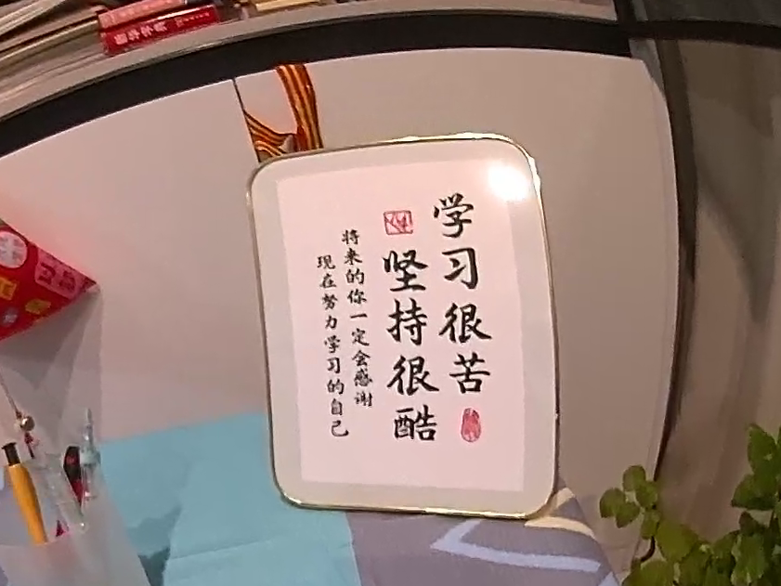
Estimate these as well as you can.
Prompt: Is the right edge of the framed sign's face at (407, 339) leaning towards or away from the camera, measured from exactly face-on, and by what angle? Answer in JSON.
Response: {"direction": "towards", "degrees": 7}

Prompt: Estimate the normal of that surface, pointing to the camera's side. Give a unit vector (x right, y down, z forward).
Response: (-0.15, -0.10, -0.98)

